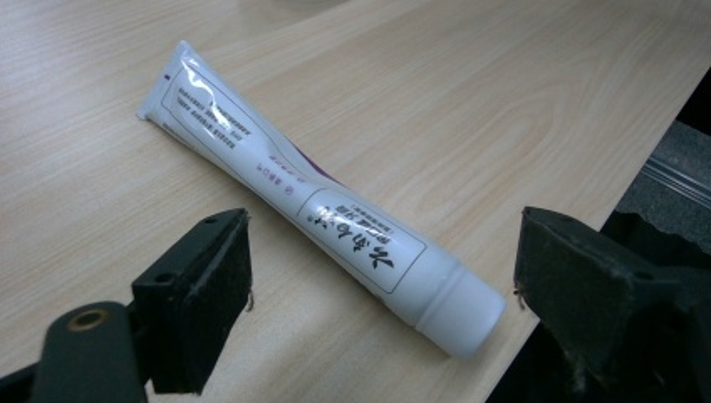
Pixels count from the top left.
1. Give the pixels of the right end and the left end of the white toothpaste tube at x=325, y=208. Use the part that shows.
x=487, y=335 and x=154, y=74
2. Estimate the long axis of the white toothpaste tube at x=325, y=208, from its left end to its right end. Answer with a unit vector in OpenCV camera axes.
(0.75, 0.55, -0.36)
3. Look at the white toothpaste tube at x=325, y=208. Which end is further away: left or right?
left
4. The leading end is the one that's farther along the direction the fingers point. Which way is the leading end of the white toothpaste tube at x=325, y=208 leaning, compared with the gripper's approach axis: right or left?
left
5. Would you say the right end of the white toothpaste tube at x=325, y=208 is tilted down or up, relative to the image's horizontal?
down
